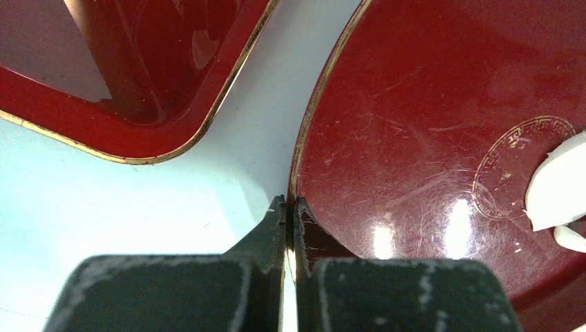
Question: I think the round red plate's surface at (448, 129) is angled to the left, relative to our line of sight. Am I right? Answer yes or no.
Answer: no

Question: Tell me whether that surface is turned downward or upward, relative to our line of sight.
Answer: downward

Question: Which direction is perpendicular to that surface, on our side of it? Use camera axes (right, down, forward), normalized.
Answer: (0.24, 0.41, -0.88)

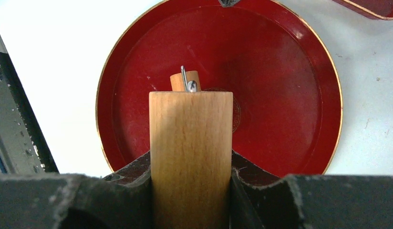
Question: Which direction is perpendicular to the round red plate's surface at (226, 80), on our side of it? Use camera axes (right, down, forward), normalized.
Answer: (-0.04, 0.09, -1.00)

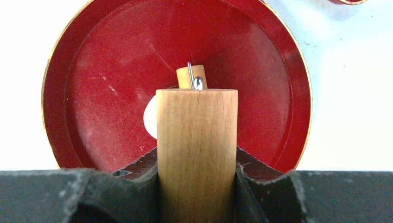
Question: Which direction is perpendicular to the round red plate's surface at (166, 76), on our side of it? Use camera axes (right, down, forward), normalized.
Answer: (0.05, 0.15, -0.99)

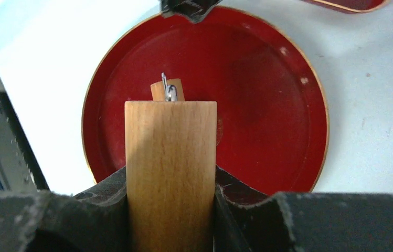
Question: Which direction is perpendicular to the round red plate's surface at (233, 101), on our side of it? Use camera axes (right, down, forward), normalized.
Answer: (-0.07, 0.04, -1.00)

